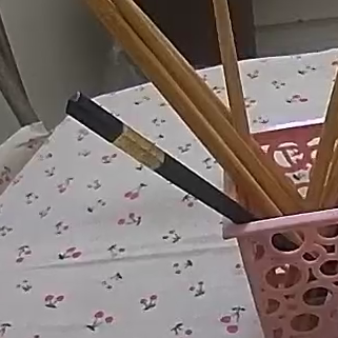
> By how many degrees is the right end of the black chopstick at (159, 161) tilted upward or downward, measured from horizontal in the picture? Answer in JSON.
{"direction": "down", "degrees": 34}
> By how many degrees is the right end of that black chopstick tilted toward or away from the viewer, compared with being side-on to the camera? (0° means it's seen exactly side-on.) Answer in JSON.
{"direction": "away", "degrees": 28}
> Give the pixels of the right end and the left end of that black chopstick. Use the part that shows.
(251, 223) and (68, 100)
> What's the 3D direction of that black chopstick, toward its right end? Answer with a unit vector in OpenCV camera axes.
x=0.74, y=0.49, z=0.46
